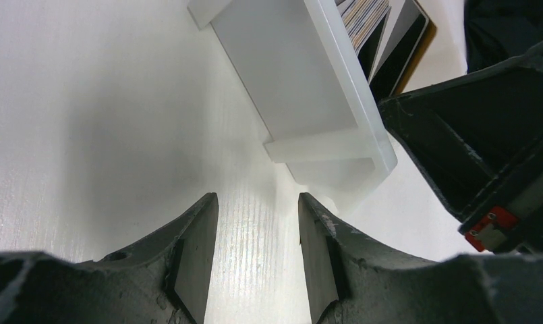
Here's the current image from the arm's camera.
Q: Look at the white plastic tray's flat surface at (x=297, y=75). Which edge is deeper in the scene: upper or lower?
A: Lower
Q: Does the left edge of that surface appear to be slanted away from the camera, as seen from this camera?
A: Yes
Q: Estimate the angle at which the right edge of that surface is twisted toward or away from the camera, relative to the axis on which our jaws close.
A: Toward by 44°
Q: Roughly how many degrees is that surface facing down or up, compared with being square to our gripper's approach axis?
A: 0°
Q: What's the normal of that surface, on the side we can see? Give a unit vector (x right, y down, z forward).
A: x=-0.68, y=0.56, z=-0.48
